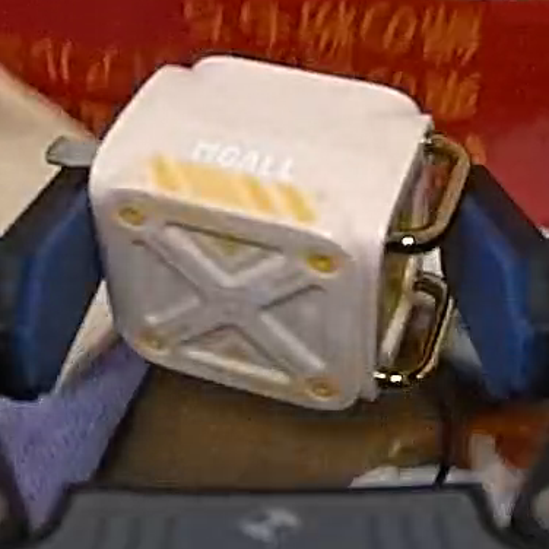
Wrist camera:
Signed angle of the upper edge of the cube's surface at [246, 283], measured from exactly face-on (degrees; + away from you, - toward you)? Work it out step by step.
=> Normal (right, down, forward): x=-0.28, y=0.70, z=-0.65
Result: -48
